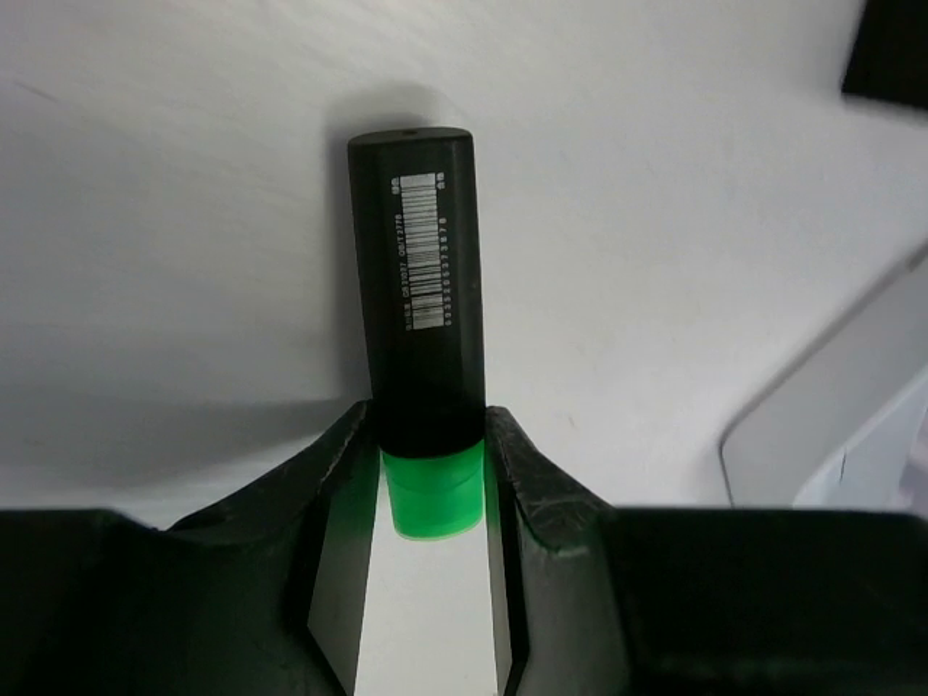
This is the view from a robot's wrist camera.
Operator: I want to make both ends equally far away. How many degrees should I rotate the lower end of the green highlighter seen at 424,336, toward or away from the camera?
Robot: turn it 28° toward the camera
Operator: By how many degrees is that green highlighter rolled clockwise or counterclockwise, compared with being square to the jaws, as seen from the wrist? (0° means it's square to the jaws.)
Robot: 3° counterclockwise
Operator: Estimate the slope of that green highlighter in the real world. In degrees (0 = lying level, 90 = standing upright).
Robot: 12°
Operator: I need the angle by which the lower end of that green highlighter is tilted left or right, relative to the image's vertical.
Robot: 4° right
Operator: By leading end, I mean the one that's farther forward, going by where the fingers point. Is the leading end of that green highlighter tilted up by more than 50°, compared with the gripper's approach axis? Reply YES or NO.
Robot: YES
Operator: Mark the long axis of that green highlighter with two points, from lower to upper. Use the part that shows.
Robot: 440,538 and 409,129
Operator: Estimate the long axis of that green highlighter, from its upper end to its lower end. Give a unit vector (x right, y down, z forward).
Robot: x=0.04, y=0.90, z=0.43
